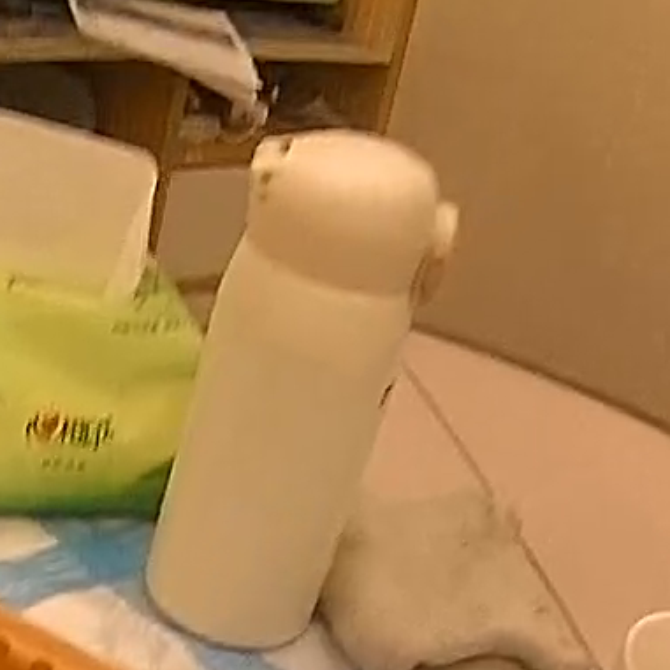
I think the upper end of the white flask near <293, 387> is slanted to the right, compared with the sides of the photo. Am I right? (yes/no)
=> Yes.
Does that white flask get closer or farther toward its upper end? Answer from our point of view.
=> Closer.
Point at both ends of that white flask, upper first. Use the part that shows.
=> <363, 132> and <214, 642>
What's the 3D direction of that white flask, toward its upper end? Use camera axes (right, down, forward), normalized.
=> [0.28, -0.89, -0.36]
